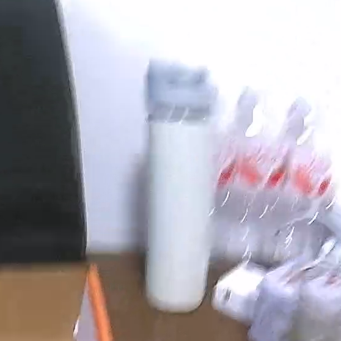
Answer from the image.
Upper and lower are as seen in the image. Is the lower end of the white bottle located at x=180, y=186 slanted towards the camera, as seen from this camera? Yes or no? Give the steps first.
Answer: Ends: lower x=176, y=313; upper x=174, y=61
Axis, upper to lower (right, down, forward): x=-0.02, y=0.98, z=0.22
Result: No
